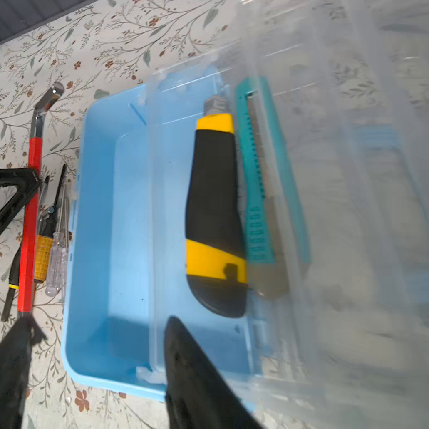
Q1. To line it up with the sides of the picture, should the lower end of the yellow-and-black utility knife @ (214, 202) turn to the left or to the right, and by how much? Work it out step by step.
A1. Ends: lower (215, 315); upper (212, 96)
Result: Turn it 1 degree to the left.

